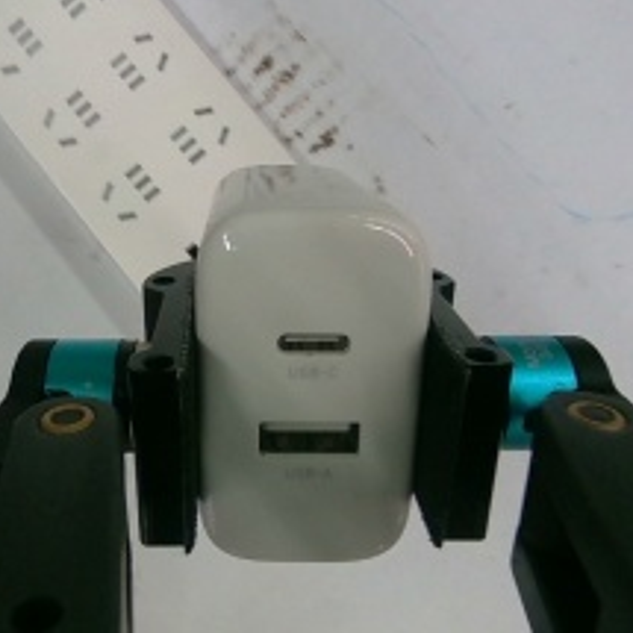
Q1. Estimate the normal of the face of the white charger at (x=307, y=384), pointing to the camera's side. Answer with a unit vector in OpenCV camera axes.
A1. x=0.13, y=0.32, z=-0.94

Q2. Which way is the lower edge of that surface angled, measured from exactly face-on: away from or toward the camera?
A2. away

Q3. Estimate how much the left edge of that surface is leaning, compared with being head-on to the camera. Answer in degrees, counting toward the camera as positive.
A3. 7

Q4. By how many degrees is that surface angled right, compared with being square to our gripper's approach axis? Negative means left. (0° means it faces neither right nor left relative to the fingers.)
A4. 0

